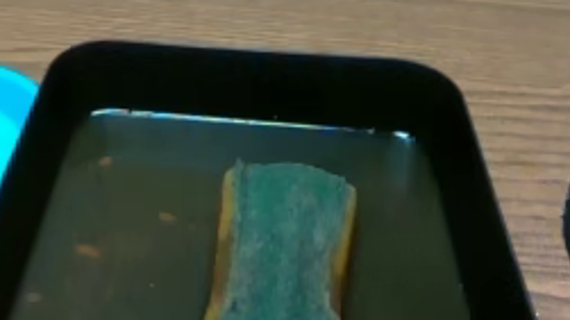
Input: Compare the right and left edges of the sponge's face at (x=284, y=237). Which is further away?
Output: Right.
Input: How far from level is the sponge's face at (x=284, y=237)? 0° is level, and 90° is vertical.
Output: 4°.
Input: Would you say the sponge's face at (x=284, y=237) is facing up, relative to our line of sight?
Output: Yes.
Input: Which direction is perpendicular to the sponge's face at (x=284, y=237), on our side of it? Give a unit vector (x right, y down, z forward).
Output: (0.14, -0.68, -0.72)
